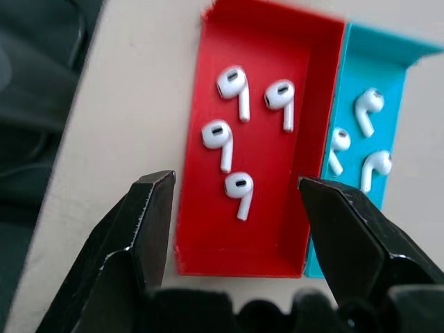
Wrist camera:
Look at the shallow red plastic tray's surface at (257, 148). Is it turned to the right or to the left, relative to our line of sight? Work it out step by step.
Normal (right, down, forward): [0.19, 0.10, -0.98]
Result: right
